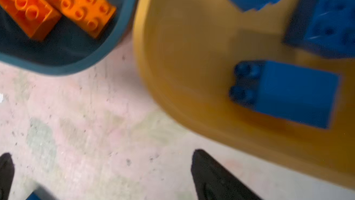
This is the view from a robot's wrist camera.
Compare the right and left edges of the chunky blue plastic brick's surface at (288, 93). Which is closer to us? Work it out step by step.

Normal (right, down, forward): [0.14, 0.17, -0.98]
Result: The left edge

